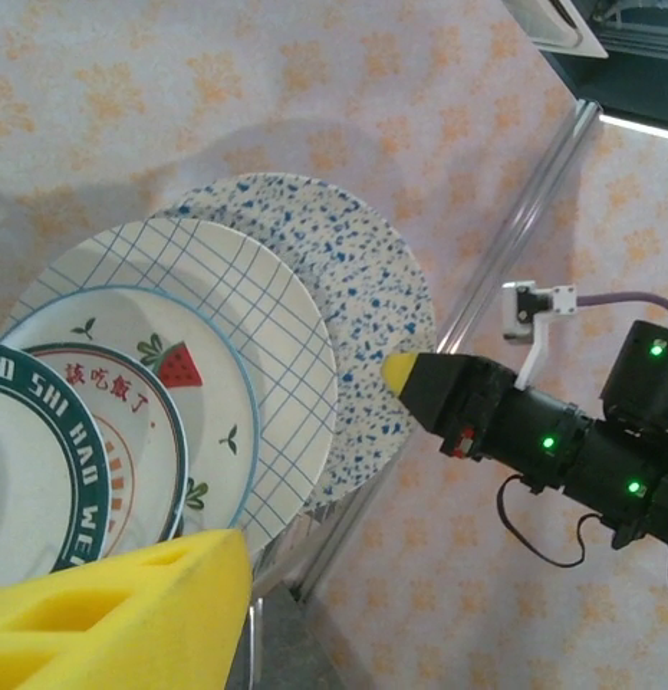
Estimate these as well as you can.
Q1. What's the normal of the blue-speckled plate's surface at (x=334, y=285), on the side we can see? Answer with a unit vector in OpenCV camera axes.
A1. [-0.15, -0.04, -0.99]

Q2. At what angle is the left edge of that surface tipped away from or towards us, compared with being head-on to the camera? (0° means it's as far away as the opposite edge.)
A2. away from us by 9 degrees

